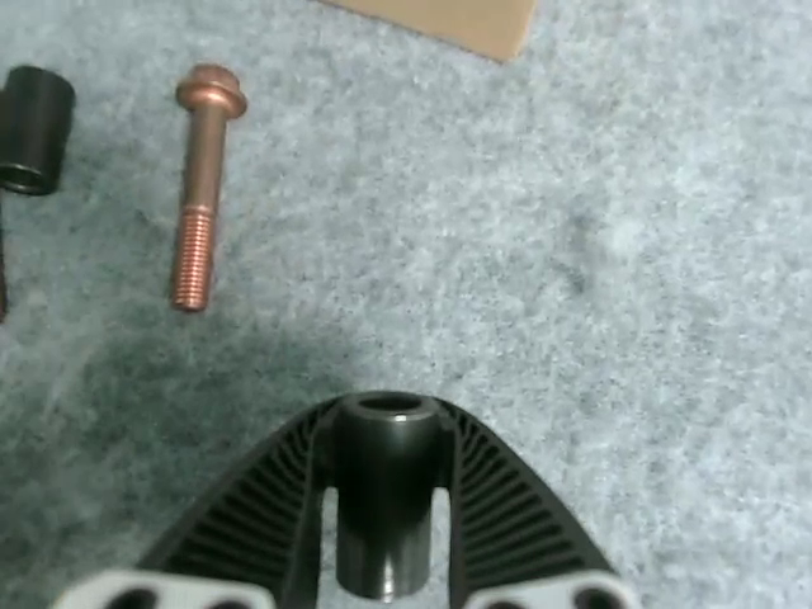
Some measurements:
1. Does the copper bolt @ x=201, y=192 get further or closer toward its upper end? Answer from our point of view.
further
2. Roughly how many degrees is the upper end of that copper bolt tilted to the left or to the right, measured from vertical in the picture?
right by 7 degrees
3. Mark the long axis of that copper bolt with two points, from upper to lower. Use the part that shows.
x=215, y=65 and x=186, y=311
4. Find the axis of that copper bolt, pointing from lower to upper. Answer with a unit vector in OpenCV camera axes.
x=0.03, y=-0.97, z=0.23
